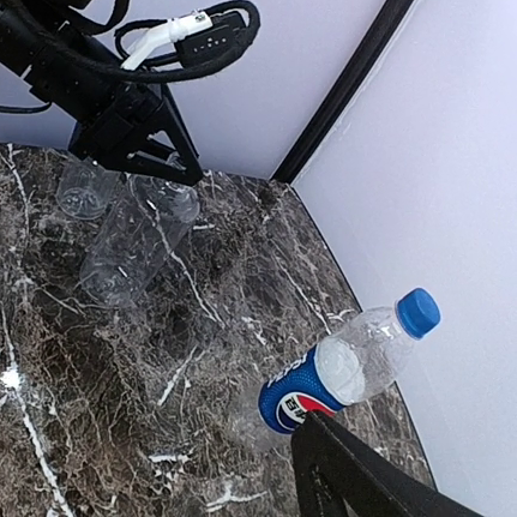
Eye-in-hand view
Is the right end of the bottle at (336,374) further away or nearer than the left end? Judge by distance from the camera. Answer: Nearer.
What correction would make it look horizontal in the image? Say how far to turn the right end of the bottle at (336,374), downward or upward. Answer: Turn it down by 33°.
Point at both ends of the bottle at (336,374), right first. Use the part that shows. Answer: (435,302) and (231,434)
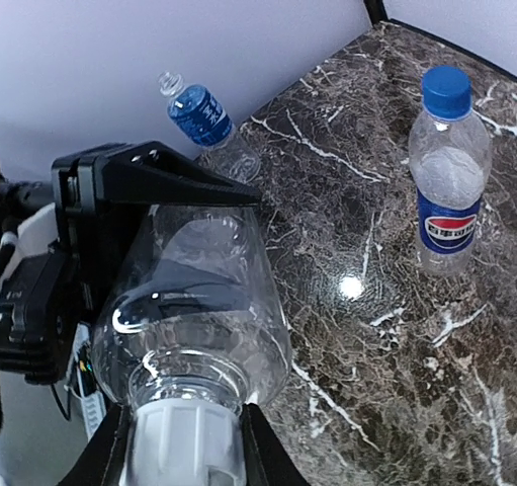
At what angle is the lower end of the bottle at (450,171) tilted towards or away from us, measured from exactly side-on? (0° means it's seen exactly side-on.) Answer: Away by 50°.
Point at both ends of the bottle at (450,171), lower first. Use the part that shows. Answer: (442,275) and (443,66)
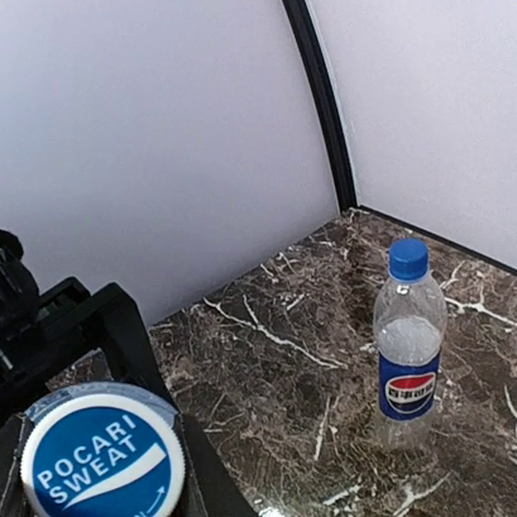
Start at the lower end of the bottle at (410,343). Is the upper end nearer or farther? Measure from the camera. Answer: Nearer.
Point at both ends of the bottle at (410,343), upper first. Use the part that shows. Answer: (409,239) and (400,448)
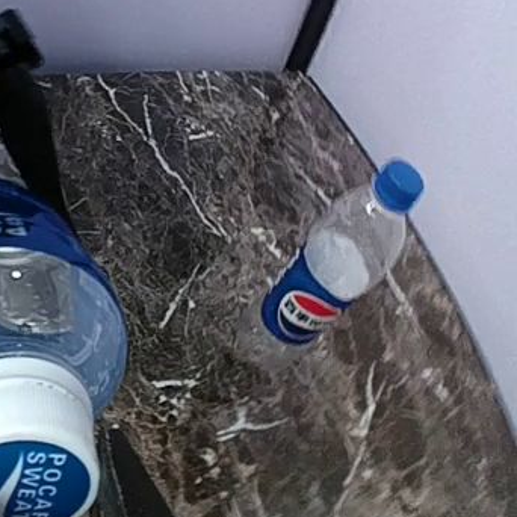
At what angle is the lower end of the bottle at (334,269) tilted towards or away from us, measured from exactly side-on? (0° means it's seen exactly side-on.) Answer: Away by 39°.
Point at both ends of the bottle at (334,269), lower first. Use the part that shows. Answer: (248,363) and (412,167)
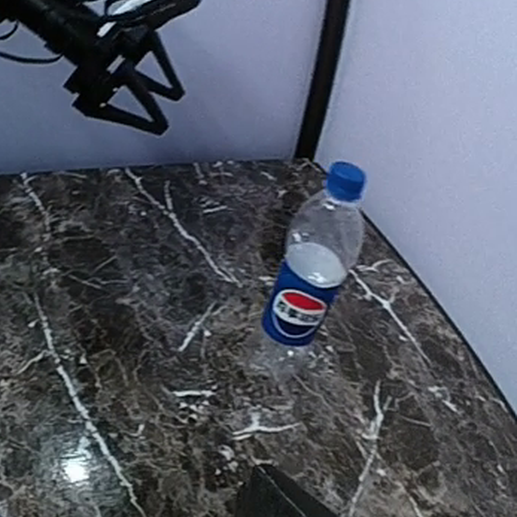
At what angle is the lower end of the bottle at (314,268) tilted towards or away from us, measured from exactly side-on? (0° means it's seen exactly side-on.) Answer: Away by 31°.
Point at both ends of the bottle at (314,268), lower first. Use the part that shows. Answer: (270,368) and (351,164)
